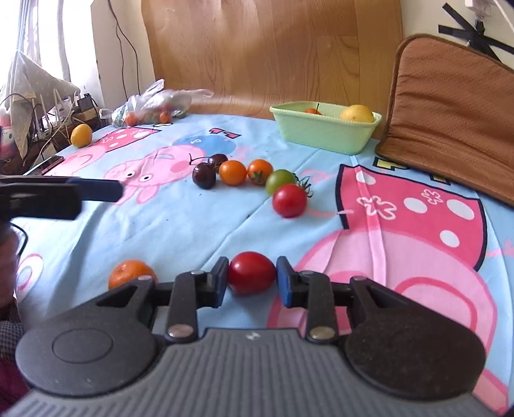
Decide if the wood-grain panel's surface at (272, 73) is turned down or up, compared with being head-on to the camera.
Down

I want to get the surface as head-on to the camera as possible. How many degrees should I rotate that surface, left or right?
Turn it 30 degrees right

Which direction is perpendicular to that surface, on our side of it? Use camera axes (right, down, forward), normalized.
x=-0.55, y=0.57, z=-0.62

